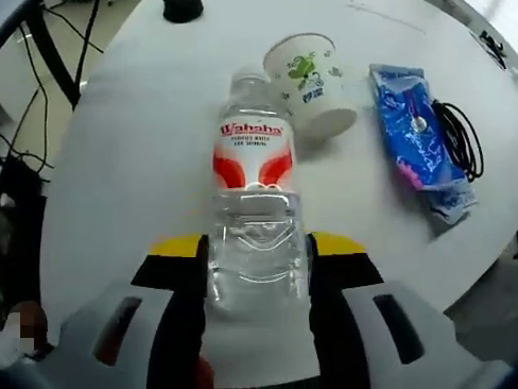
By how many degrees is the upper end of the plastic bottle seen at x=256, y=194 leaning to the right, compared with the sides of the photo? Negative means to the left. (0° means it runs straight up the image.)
0
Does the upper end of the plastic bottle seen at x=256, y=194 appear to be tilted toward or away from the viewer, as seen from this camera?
Away from the viewer.
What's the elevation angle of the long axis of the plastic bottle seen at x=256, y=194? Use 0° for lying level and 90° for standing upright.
1 degree.
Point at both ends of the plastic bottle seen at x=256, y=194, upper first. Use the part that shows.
x=256, y=72 and x=256, y=314
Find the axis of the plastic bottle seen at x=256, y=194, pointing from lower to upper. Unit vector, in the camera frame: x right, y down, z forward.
(-0.01, -0.94, 0.34)
